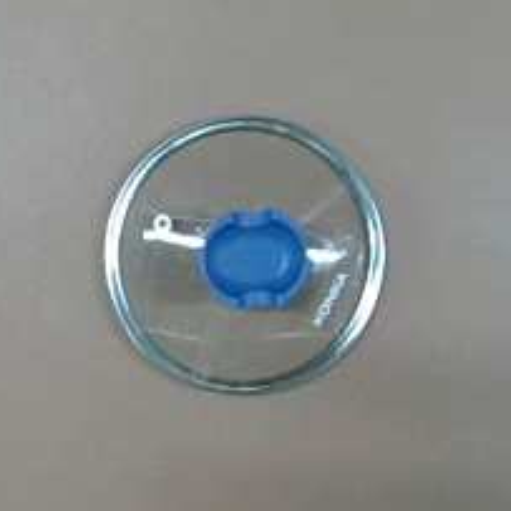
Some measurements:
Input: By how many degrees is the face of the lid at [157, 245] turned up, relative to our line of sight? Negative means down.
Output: 0
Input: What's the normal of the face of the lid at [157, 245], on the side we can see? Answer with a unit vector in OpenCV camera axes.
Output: x=0.12, y=0.00, z=-0.99
